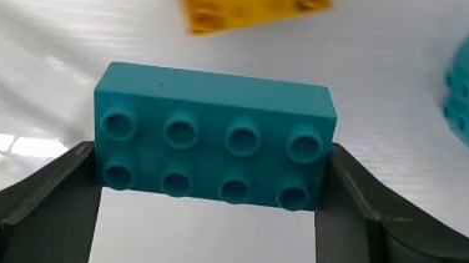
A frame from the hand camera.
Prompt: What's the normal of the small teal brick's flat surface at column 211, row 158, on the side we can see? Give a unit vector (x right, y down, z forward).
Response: [-0.03, 0.45, -0.89]

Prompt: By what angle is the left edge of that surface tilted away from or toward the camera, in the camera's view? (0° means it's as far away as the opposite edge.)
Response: away by 5 deg

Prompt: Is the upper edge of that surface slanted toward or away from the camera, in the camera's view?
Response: toward

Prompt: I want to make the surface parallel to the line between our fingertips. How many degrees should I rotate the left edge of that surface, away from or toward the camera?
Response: turn it toward the camera by 4 deg

